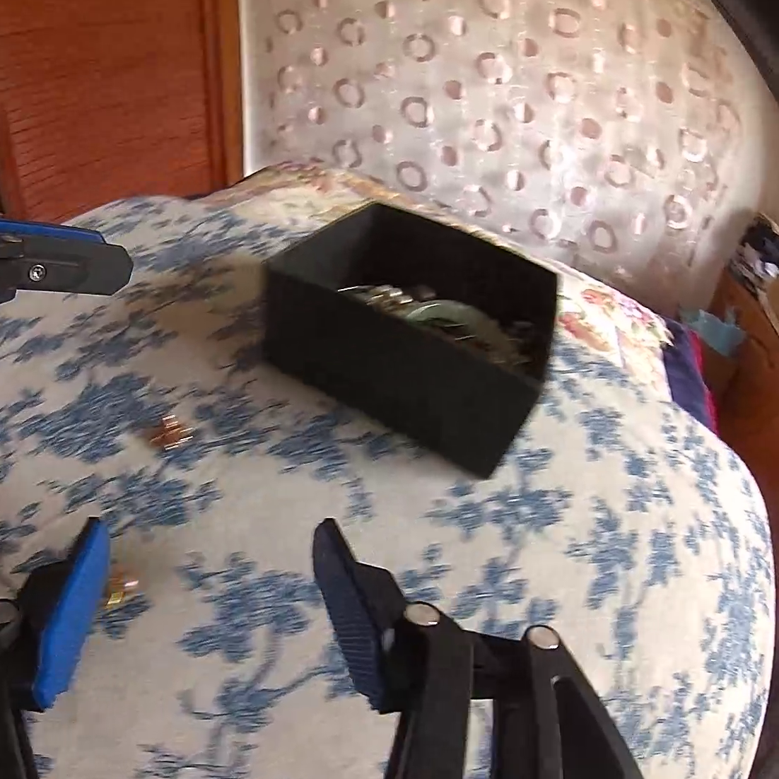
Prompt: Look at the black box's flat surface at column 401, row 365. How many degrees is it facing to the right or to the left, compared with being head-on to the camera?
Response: Left by 26°.

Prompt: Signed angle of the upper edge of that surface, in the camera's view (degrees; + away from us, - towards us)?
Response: -34

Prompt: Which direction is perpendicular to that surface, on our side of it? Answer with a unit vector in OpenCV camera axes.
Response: [-0.41, 0.55, -0.73]

